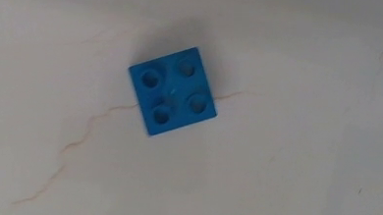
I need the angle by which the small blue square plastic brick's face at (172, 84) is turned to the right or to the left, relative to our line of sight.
Right by 1 degree.
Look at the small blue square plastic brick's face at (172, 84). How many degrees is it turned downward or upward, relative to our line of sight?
Down by 5 degrees.
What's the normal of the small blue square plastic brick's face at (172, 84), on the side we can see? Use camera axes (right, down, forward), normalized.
(0.06, 0.14, -0.99)
